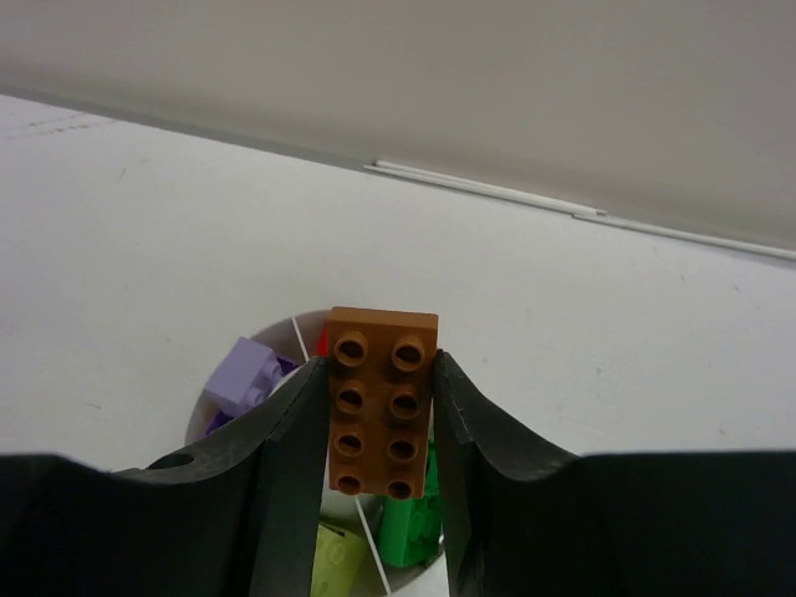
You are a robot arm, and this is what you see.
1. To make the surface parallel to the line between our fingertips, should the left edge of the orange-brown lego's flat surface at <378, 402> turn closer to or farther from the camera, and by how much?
Turn it 2° closer to the camera
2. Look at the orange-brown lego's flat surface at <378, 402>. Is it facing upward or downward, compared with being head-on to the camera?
Downward
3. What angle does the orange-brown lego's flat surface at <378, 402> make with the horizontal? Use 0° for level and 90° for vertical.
50°
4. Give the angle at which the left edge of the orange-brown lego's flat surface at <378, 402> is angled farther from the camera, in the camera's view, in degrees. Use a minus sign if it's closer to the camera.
5
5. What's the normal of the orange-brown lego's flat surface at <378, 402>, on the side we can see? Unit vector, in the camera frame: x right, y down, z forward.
(-0.03, 0.29, -0.96)
